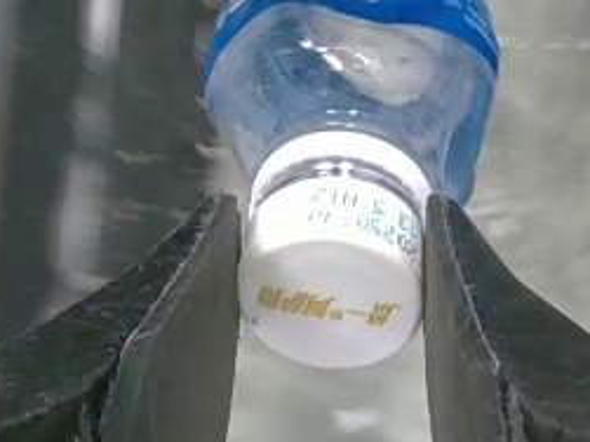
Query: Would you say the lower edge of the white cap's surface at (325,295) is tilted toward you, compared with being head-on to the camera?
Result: nope
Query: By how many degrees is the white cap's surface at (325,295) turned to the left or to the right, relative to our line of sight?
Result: left by 4 degrees
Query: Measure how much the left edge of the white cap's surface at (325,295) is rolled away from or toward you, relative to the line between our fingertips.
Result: away by 1 degree
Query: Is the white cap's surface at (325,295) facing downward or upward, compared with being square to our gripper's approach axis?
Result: up
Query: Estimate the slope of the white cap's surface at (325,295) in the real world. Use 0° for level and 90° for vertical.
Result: 45 degrees
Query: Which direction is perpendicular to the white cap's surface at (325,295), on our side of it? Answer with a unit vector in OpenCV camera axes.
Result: (-0.08, 0.64, -0.77)
